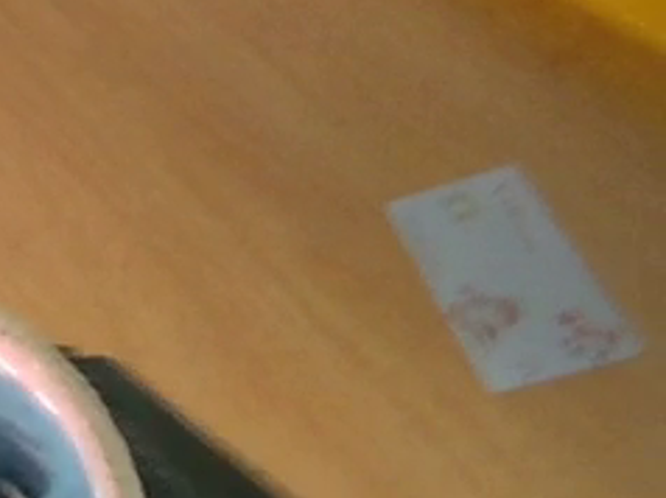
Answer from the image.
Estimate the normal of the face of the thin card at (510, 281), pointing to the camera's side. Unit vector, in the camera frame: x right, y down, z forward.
[-0.01, -0.42, -0.91]
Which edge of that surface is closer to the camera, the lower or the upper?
lower
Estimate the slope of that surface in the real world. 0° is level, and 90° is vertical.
0 deg
